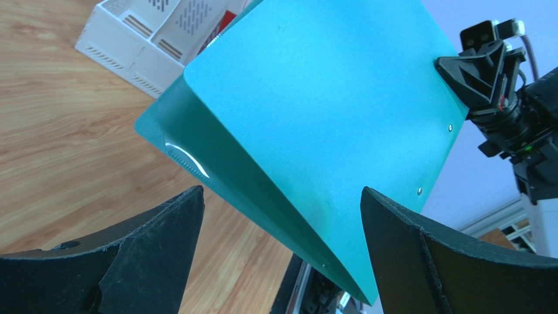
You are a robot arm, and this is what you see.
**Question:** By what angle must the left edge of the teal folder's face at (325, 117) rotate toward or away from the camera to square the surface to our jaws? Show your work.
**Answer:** Normal (right, down, forward): [0.58, -0.16, -0.80]
Line between the fingertips: [1.00, 0.01, -0.02]
Result: turn it away from the camera by 36 deg

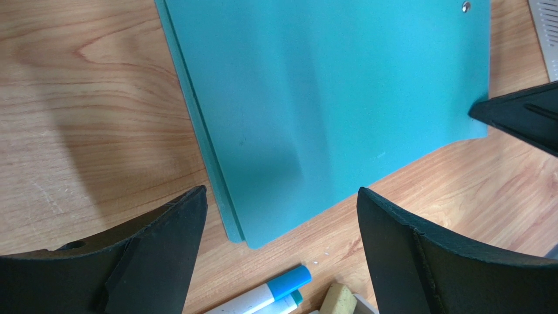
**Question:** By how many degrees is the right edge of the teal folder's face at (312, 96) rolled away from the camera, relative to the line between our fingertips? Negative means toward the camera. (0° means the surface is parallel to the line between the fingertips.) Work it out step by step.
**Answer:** Normal (right, down, forward): [0.44, 0.19, -0.88]
Line between the fingertips: [1.00, 0.01, -0.02]
Result: 27

